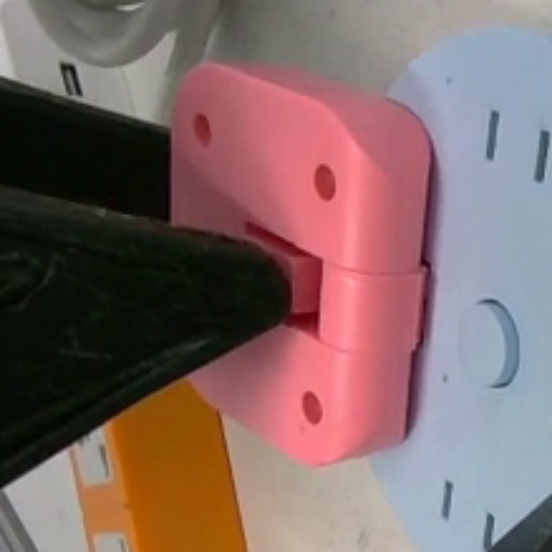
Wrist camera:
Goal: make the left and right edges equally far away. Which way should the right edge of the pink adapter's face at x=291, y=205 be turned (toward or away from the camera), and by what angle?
Turn it 55 degrees away from the camera.
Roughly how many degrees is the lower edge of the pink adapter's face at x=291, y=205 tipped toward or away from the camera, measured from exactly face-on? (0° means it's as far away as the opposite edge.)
7 degrees away.
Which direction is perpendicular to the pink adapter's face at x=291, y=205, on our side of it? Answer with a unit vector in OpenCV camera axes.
(-0.83, 0.12, -0.55)
